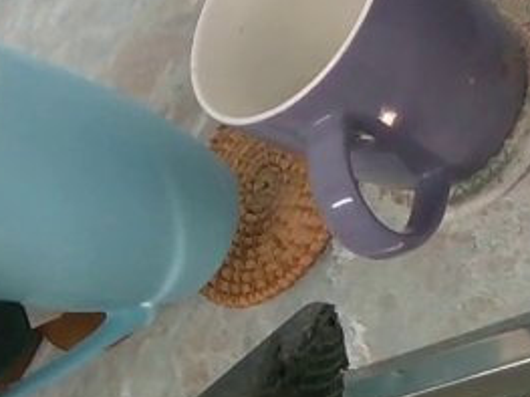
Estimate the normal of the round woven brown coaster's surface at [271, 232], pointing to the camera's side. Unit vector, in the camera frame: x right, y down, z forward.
x=-0.74, y=-0.31, z=-0.59
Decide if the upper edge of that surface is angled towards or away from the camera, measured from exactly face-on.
away
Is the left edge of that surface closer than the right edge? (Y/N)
N
